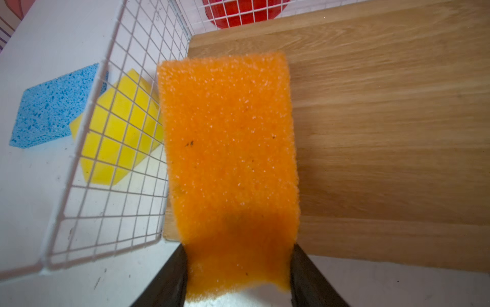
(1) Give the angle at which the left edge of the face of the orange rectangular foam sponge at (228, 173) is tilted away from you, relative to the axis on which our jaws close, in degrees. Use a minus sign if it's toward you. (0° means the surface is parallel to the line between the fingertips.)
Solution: 0
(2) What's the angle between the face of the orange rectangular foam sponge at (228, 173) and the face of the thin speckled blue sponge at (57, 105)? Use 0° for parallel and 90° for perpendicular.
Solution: 20 degrees.
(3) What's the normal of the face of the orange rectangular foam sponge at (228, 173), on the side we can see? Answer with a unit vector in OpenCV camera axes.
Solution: [0.06, -0.01, -1.00]
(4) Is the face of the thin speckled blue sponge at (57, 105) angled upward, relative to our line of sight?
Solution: Yes.
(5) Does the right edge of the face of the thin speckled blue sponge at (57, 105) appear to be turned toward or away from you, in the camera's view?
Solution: Toward me.
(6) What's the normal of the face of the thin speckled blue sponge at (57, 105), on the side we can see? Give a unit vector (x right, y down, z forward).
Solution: [-0.16, -0.27, -0.95]
